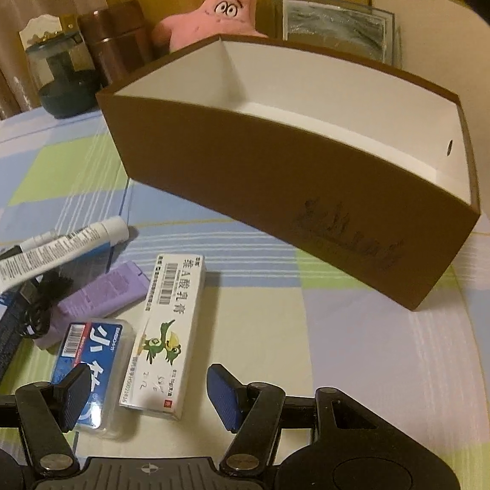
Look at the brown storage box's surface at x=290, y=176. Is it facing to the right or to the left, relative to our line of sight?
left
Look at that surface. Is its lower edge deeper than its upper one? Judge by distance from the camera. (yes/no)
yes
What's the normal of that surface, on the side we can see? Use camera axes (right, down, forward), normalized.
[-0.52, 0.67, -0.53]
